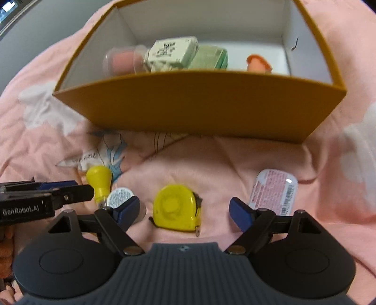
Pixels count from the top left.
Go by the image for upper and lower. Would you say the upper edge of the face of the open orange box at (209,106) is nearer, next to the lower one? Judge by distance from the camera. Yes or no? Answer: Yes
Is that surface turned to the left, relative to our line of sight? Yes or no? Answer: Yes
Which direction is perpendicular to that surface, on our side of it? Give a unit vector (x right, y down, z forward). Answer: [-0.16, 0.95, -0.27]
